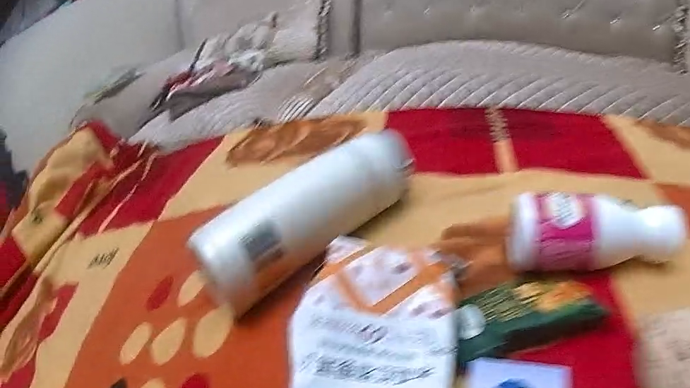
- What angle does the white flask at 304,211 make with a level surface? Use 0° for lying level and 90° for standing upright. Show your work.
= Ends: left 207,283; right 409,150
Axis, right to left (right, down, forward): (-0.76, 0.44, -0.48)
Up: (-0.21, -0.86, -0.46)
Result: 0°.
